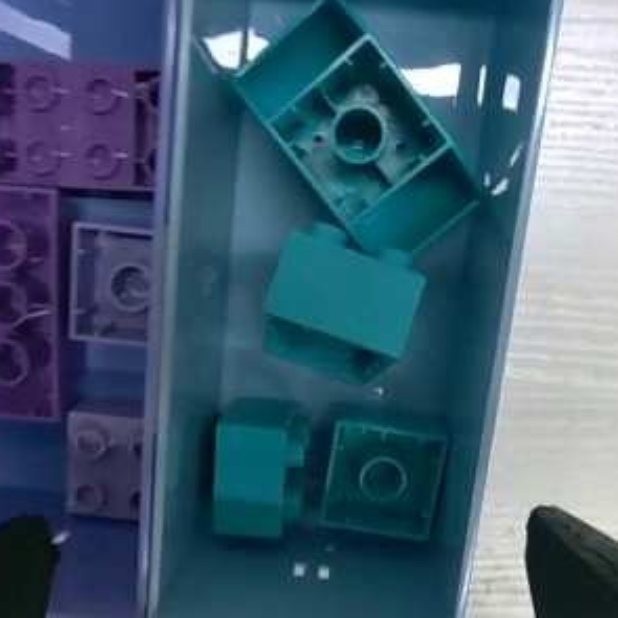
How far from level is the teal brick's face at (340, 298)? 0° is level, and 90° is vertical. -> 16°.
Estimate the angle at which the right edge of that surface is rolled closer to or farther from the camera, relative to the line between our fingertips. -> 3° farther.
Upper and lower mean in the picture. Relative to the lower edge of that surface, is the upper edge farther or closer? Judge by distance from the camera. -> Farther.
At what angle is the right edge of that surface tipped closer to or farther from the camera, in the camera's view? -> 4° farther.
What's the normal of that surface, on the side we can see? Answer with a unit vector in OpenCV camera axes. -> [0.04, -0.14, -0.99]
